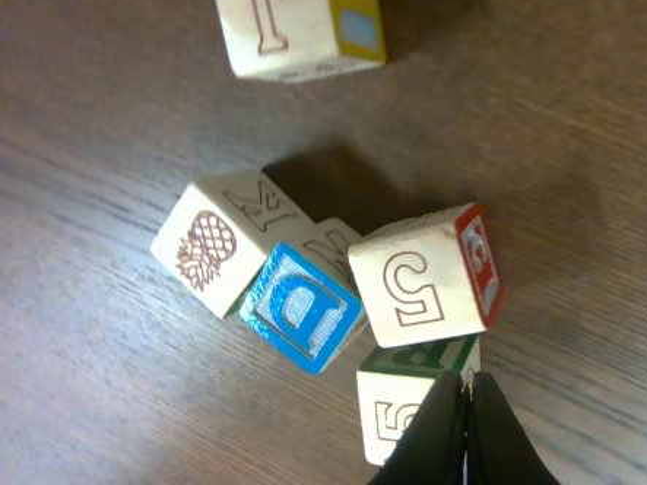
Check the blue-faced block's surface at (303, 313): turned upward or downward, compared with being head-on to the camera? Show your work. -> Normal (right, down, forward): [-0.46, 0.26, -0.85]
Result: Down
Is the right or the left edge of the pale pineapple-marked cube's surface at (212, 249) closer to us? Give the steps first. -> Normal (right, down, forward): [-0.47, 0.24, -0.85]
Result: Right
